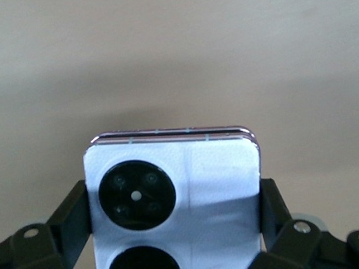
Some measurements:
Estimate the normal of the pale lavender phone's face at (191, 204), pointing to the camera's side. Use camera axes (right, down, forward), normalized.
[0.00, 0.35, -0.94]
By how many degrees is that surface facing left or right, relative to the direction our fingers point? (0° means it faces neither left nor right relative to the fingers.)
Right by 3°.
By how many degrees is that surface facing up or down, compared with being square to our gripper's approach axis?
Down by 3°.
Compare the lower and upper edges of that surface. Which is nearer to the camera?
The upper edge.
